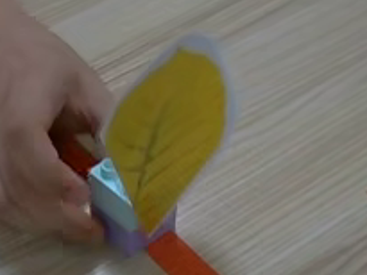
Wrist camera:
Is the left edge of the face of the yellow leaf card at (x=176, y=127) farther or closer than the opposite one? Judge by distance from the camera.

closer

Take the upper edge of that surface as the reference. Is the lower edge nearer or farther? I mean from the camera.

farther

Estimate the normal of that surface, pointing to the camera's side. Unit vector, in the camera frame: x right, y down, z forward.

(0.47, 0.60, -0.64)

